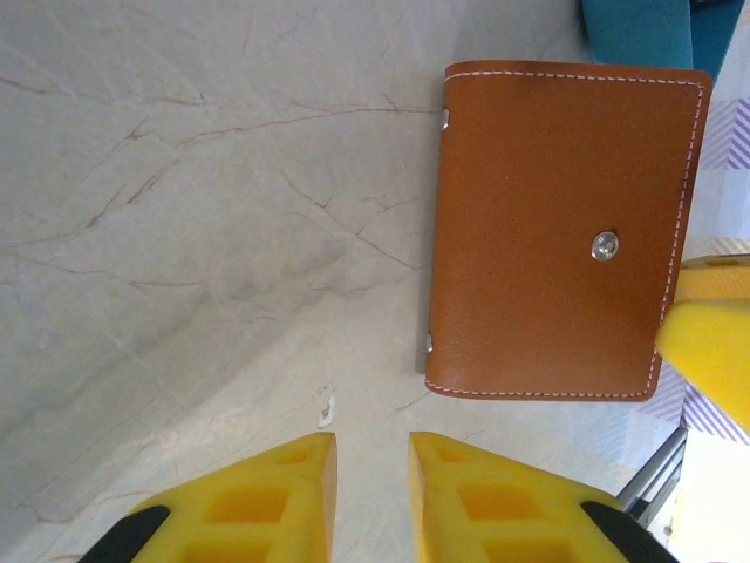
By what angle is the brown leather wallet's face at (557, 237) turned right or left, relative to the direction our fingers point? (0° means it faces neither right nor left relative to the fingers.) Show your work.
Normal (right, down, forward): x=-0.01, y=0.23, z=-0.97
Fingers: x=-0.02, y=-0.44, z=0.90
Result: Left by 2°
